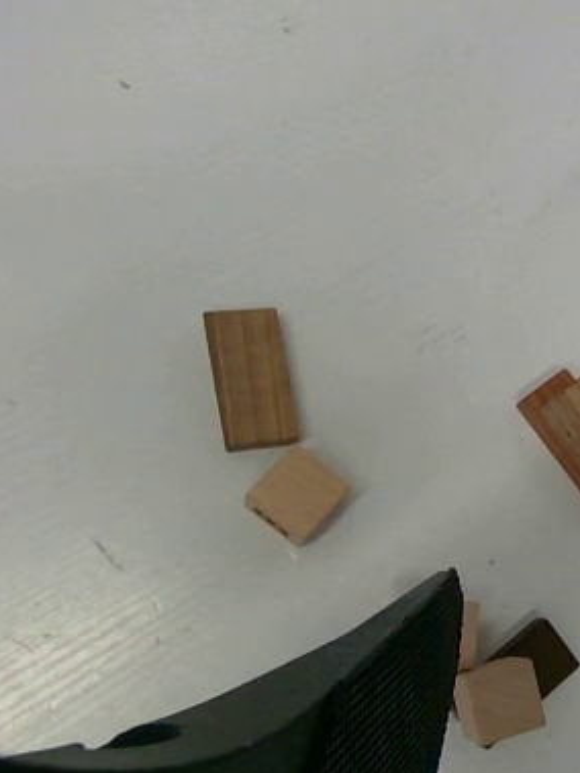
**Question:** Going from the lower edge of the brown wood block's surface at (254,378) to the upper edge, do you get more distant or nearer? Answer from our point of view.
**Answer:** More distant

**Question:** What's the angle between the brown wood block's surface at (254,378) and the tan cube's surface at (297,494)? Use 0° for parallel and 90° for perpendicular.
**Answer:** 7 degrees

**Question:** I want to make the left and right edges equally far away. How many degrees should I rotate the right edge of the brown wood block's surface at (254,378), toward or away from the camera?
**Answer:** Turn it 3 degrees toward the camera

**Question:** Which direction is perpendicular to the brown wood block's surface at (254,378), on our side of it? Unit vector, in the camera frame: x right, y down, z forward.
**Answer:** (0.09, -0.27, -0.96)

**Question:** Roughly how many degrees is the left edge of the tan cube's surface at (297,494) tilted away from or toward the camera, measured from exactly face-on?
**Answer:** 1 degree away

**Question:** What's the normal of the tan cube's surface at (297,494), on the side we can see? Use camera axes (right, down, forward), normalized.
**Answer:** (-0.02, -0.24, -0.97)

